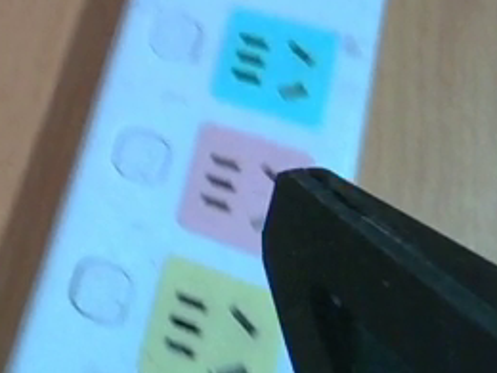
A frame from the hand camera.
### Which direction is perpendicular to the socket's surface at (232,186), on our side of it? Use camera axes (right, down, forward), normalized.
(0.17, -0.23, -0.96)

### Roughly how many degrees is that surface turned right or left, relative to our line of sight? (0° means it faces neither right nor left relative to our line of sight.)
right by 9°

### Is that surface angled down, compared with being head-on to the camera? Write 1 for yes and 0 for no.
0

